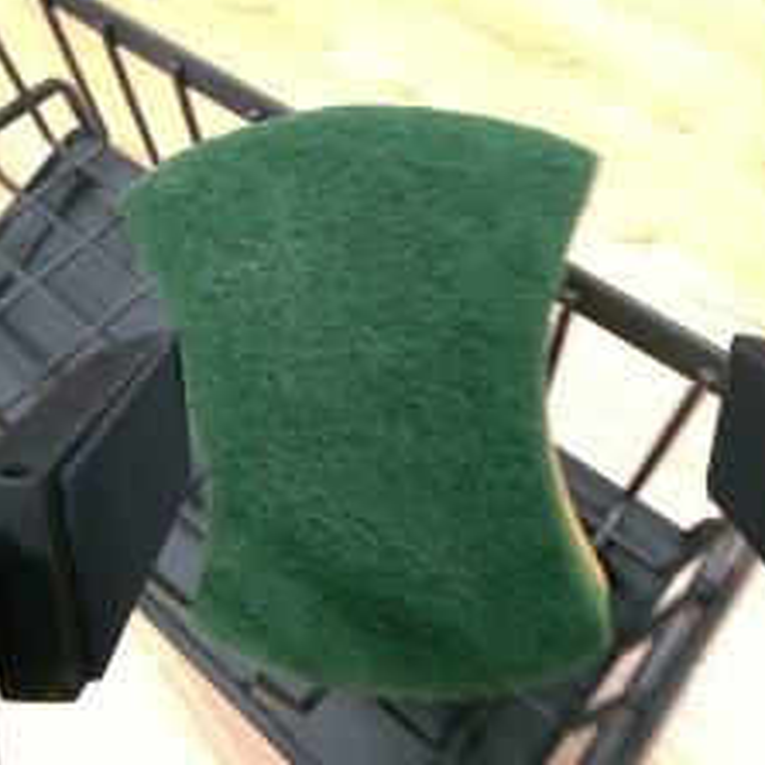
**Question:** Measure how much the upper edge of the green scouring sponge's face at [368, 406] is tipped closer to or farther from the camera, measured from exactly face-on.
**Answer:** 14° closer

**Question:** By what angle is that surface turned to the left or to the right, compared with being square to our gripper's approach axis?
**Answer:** 10° left

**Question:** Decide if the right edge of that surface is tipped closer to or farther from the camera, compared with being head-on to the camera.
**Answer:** Closer

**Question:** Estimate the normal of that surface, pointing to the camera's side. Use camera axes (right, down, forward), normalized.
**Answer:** [-0.18, 0.21, -0.96]

